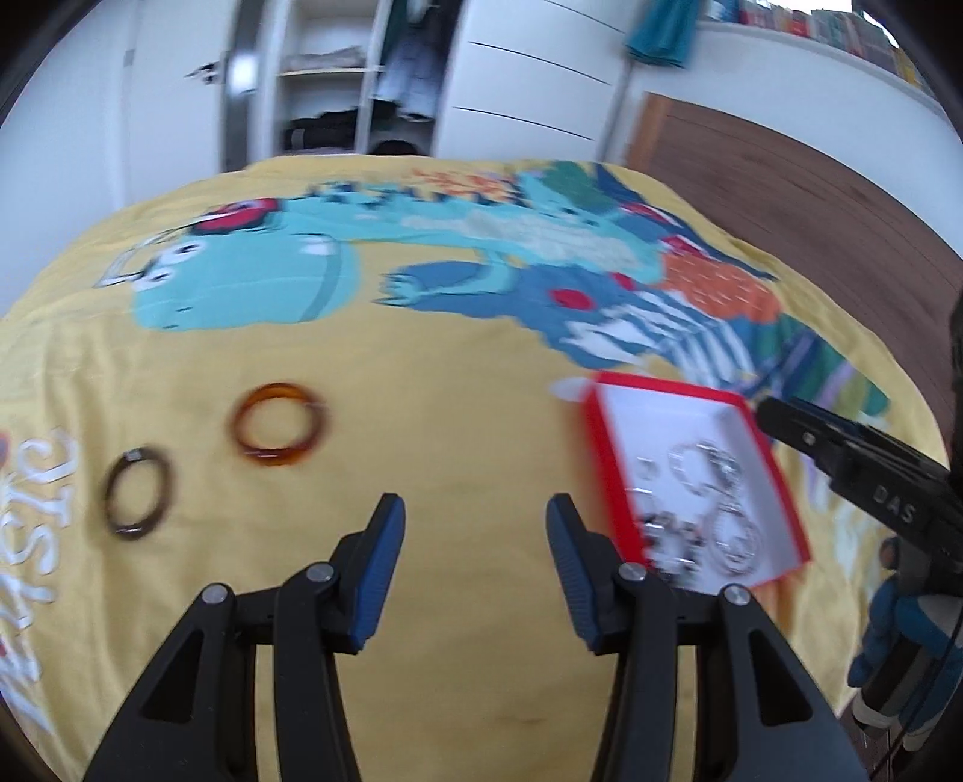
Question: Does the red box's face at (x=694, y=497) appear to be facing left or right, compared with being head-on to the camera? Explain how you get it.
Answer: Normal (right, down, forward): x=0.18, y=-0.68, z=-0.71
Result: right

